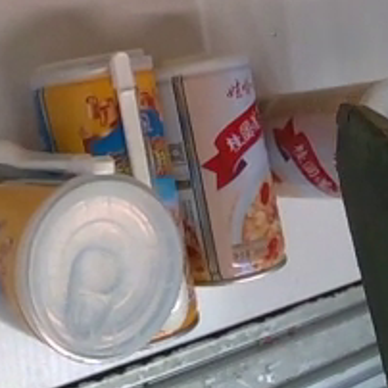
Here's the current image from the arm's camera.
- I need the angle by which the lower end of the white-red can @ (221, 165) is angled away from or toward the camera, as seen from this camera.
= away by 7°
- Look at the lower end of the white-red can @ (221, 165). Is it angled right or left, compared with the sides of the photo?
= right
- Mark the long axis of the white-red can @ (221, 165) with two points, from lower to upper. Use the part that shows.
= (244, 279) and (199, 56)
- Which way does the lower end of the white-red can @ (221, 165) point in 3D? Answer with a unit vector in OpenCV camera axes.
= [0.19, 0.97, 0.16]
